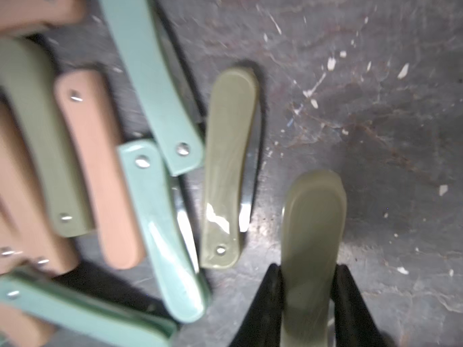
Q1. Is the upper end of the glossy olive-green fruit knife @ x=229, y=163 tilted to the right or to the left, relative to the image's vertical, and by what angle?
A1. To the right by 6 deg.

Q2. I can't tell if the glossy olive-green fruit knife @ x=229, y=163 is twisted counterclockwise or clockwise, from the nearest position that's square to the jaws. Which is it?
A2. Clockwise.

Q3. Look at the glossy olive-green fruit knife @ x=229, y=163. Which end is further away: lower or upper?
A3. The lower end.

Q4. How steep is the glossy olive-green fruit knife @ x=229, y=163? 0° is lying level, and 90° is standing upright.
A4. 0 deg.

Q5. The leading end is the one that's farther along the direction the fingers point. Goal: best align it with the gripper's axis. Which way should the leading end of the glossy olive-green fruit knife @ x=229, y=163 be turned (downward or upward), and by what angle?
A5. Turn it downward by 71 deg.

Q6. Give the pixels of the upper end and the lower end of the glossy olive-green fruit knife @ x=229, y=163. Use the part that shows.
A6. x=238, y=66 and x=219, y=268

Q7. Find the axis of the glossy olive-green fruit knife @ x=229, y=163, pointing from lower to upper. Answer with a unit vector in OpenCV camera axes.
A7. (0.08, -0.96, -0.28)

